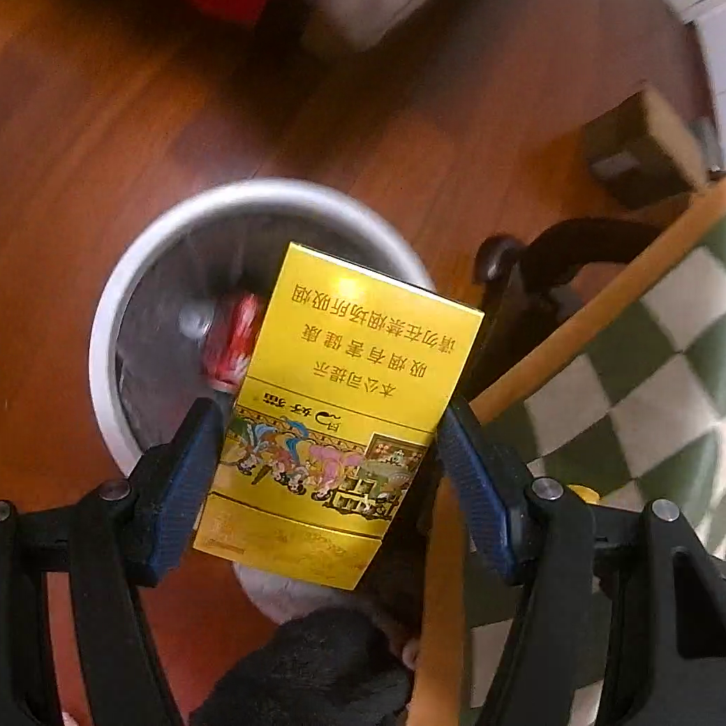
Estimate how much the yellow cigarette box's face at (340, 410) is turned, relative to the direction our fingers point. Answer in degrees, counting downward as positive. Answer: -15
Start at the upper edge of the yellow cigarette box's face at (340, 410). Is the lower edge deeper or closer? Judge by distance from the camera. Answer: deeper
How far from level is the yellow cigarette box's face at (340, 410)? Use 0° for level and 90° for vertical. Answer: 19°
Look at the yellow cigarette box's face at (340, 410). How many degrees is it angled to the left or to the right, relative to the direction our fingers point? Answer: 0°
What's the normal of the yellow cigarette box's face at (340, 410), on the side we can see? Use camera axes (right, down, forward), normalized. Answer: x=0.09, y=0.17, z=-0.98
